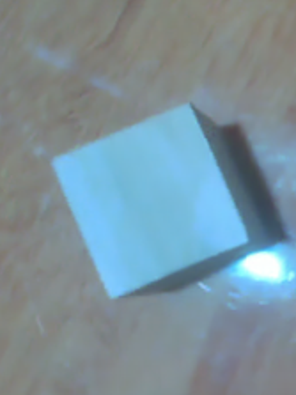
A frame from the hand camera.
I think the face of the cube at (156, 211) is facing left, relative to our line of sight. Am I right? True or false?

True

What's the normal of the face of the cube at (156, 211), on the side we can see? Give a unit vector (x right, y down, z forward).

(-0.27, -0.06, -0.96)

